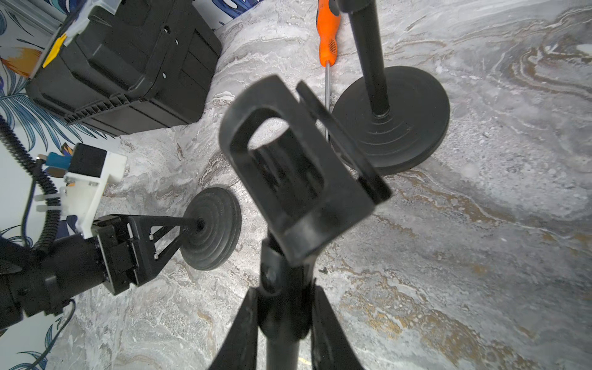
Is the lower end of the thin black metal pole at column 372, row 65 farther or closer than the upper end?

Farther.

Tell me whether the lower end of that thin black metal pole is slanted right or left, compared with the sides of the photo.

Right.

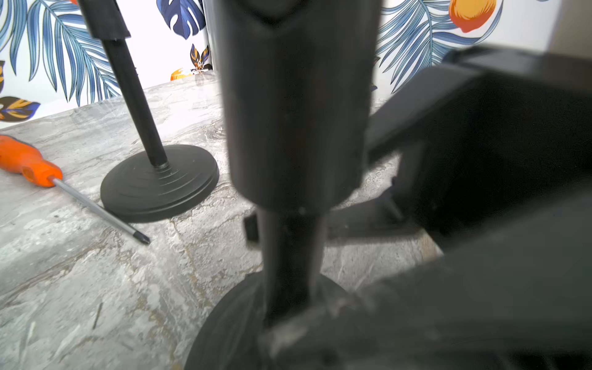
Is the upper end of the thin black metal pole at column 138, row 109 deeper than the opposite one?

No.

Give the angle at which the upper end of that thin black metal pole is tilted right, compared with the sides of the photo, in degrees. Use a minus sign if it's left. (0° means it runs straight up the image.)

-21

